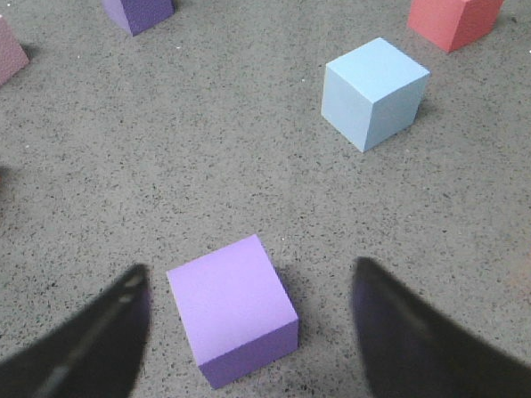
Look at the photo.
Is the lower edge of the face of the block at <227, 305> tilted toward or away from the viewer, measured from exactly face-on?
toward the viewer
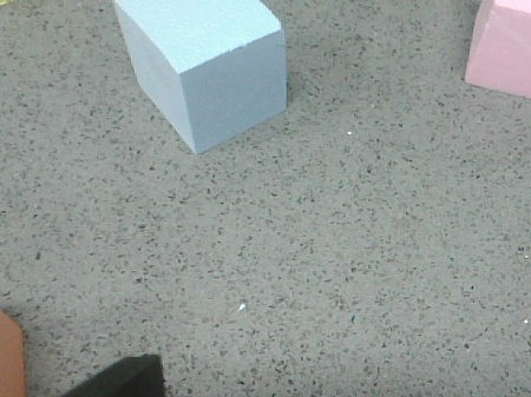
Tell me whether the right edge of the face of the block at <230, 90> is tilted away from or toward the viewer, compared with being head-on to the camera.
away from the viewer
